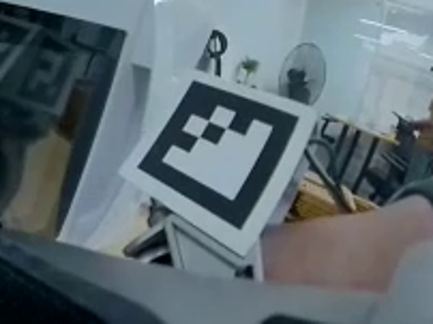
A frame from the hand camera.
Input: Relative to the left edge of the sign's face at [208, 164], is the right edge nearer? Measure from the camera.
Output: yes
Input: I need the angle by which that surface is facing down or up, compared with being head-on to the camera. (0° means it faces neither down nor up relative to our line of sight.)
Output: 20° up
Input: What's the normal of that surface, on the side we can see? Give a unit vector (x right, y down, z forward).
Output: (-0.12, -0.34, -0.93)
